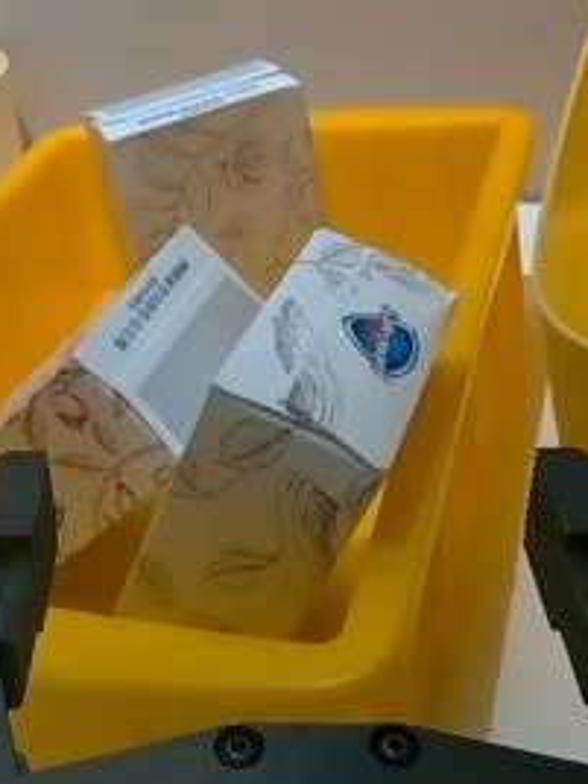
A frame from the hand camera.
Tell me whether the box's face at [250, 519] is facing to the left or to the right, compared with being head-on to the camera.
left
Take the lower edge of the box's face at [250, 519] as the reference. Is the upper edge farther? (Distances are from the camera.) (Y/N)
N
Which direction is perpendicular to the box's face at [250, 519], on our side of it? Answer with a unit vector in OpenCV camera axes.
[-0.31, 0.58, -0.75]
